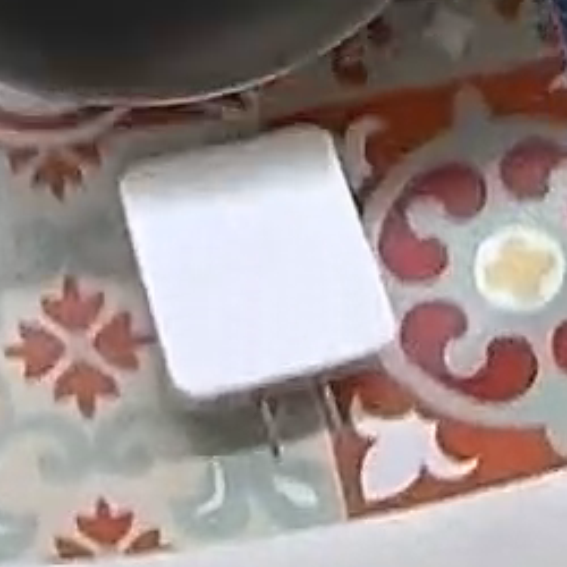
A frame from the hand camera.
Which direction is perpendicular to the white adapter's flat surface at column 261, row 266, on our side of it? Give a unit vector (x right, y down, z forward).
(0.08, -0.23, -0.97)
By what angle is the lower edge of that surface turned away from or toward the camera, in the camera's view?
14° toward
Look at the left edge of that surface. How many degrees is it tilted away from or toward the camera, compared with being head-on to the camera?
4° toward
